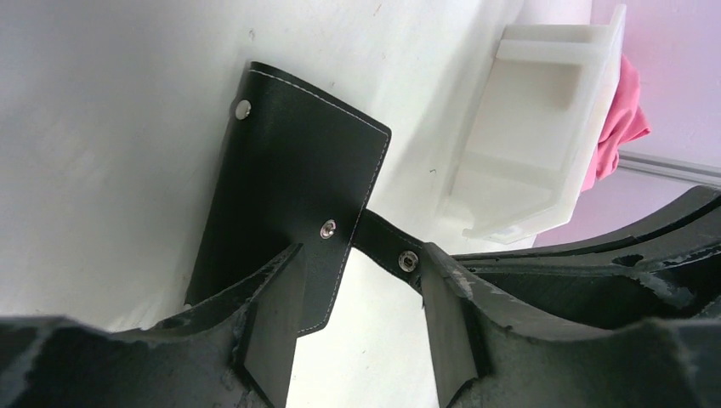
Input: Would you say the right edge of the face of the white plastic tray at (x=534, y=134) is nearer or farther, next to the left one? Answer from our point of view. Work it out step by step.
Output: Normal (right, down, forward): x=-0.61, y=-0.21, z=-0.76
Result: nearer
